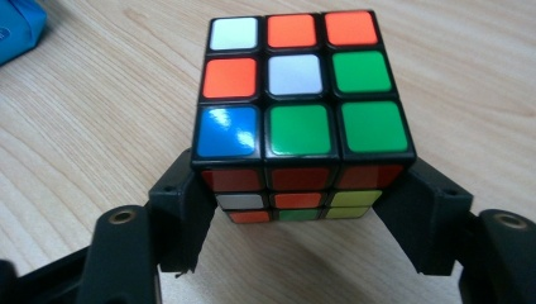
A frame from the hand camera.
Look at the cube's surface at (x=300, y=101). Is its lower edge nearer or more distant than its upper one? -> nearer
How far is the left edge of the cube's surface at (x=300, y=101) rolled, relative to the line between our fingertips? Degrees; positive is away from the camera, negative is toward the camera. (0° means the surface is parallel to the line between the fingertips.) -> 4
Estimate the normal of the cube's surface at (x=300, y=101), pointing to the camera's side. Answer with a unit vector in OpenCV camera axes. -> (-0.05, -0.41, -0.91)
